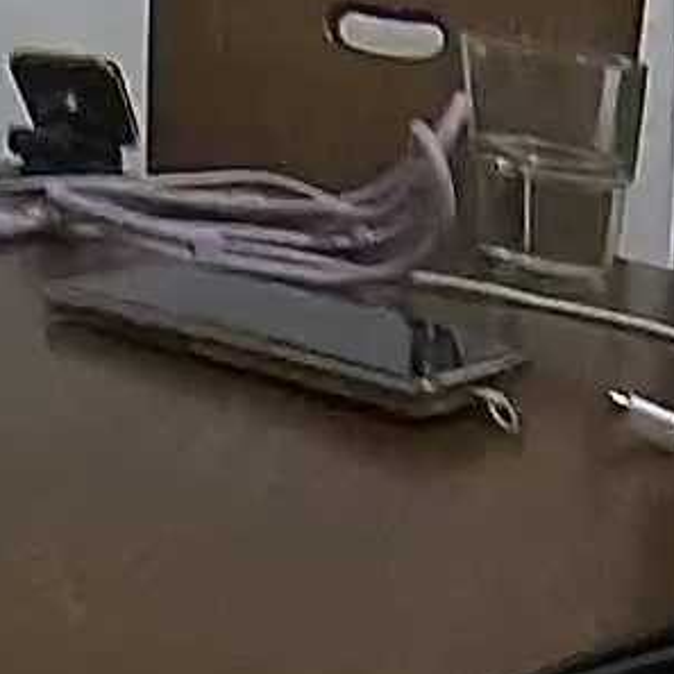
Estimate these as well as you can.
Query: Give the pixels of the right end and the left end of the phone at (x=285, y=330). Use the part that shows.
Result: (x=517, y=393) and (x=49, y=279)
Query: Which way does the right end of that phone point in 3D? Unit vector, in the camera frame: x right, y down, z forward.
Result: x=0.87, y=0.18, z=-0.45
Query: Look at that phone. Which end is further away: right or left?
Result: the left end
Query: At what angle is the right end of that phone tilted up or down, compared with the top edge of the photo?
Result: down by 14 deg
